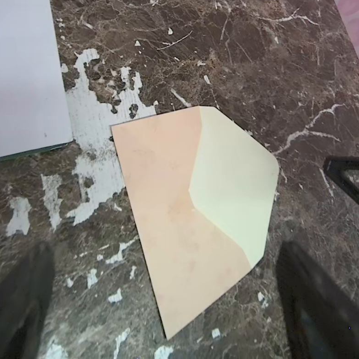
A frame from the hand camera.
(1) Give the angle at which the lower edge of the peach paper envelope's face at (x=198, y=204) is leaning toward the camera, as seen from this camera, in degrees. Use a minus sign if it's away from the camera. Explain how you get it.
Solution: Normal (right, down, forward): x=0.60, y=-0.14, z=-0.79
Result: 7
